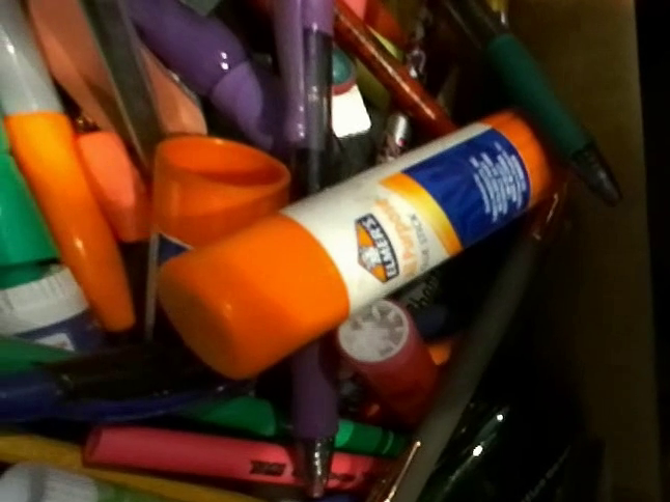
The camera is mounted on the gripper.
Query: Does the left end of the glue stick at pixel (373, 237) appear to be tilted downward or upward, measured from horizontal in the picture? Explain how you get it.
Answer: Ends: left (183, 340); right (542, 146)
Result: down
